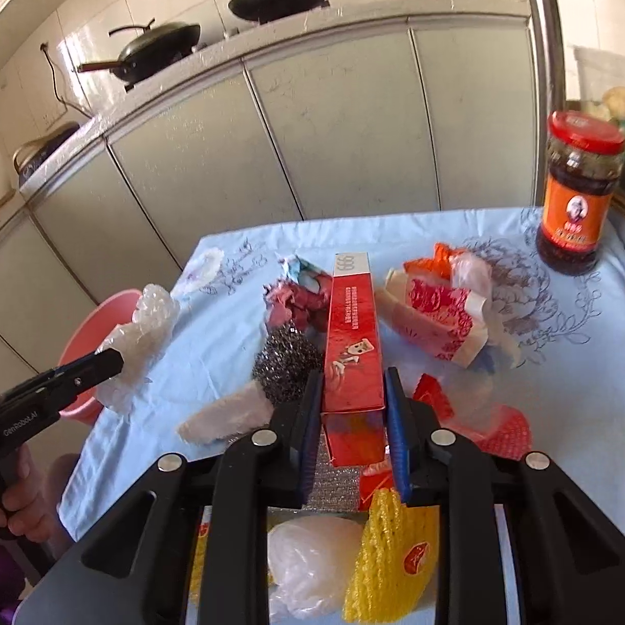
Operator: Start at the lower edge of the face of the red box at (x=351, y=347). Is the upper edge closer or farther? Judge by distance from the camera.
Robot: farther
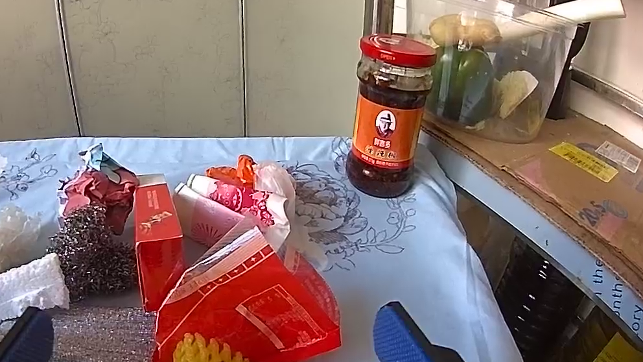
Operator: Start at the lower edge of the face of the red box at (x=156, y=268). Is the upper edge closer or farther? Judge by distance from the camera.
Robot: closer
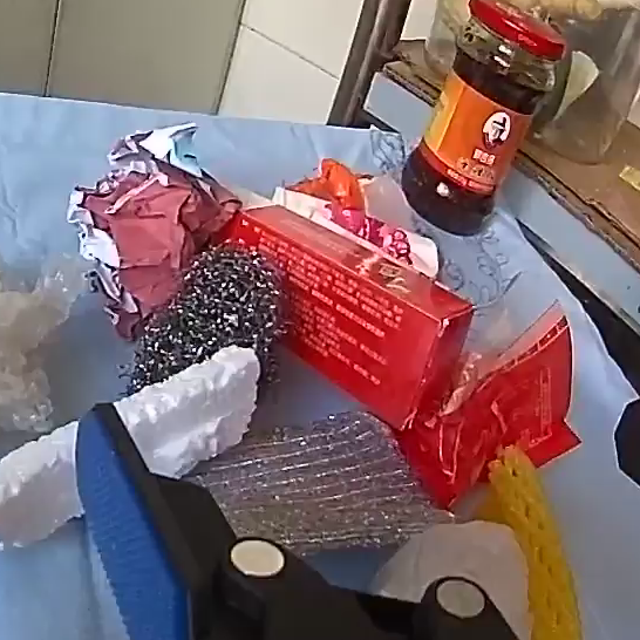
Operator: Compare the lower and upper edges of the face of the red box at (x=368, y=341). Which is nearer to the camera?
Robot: the upper edge
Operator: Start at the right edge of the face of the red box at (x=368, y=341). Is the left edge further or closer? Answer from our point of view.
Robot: further
